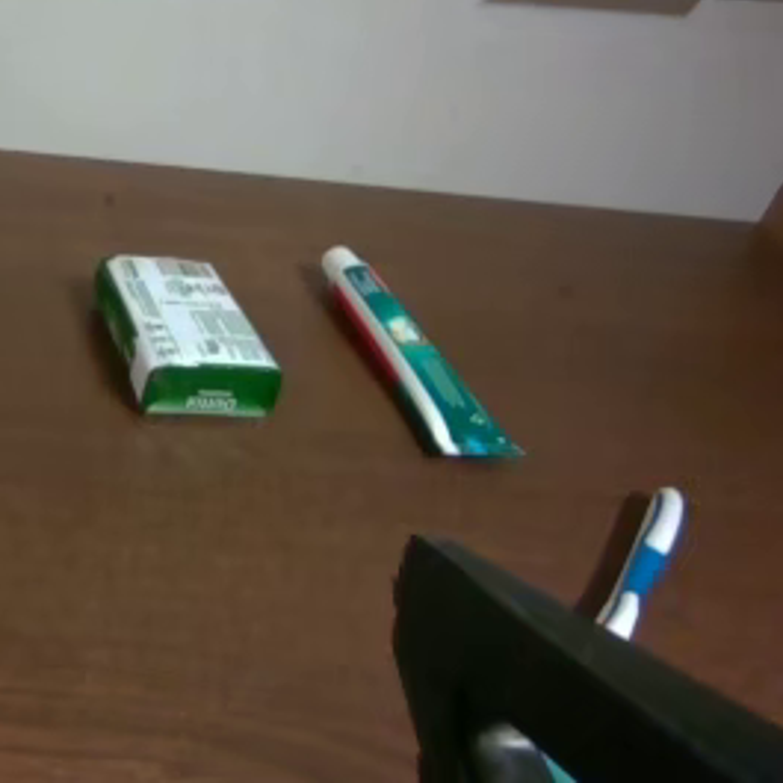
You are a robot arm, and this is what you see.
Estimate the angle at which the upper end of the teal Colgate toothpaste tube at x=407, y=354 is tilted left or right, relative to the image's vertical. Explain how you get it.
Ends: upper x=332, y=248; lower x=488, y=470
Result: Left by 35°
